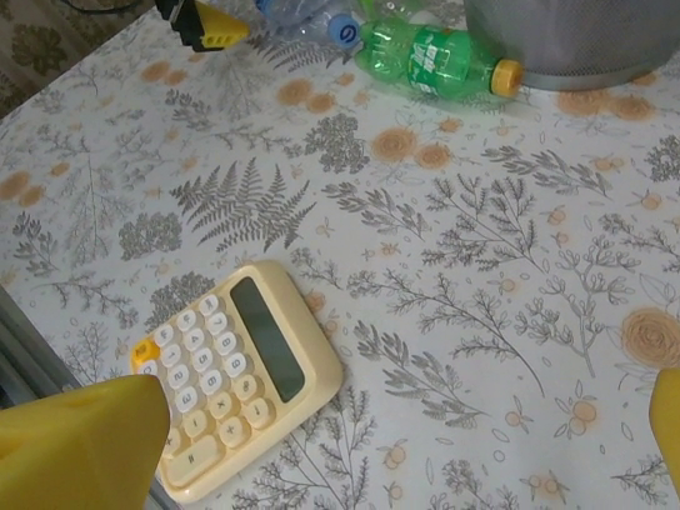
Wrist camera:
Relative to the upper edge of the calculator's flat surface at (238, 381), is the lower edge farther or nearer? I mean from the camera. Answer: nearer
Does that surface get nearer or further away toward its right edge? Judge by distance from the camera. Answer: nearer
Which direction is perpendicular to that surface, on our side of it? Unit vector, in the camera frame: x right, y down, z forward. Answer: [-0.32, -0.49, -0.81]
